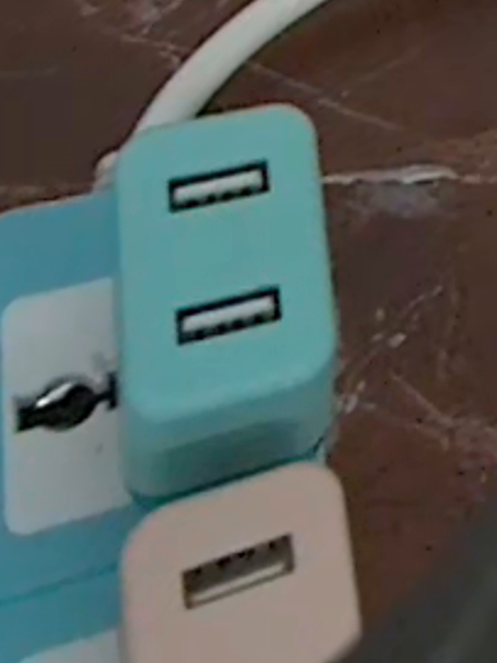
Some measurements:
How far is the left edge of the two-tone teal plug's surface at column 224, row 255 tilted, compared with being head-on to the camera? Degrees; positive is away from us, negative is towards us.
4
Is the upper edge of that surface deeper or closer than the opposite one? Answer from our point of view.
deeper
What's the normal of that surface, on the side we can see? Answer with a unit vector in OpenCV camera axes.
(-0.05, -0.32, -0.95)
